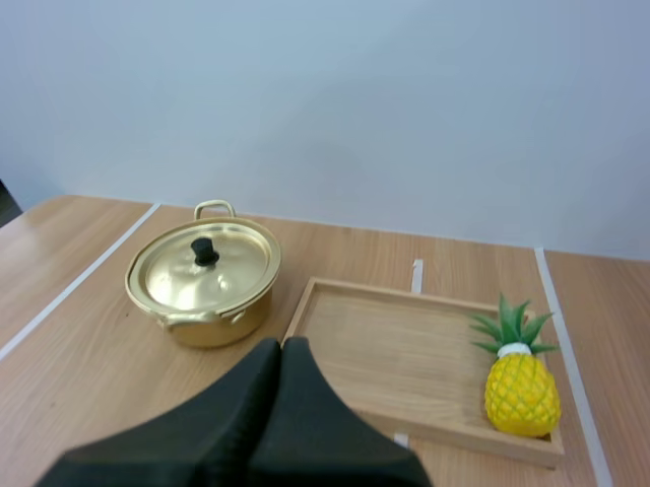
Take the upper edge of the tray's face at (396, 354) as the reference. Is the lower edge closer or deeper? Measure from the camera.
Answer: closer
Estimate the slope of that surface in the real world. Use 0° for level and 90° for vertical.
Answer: 0°
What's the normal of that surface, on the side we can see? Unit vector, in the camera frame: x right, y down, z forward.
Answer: [-0.04, -0.79, -0.62]
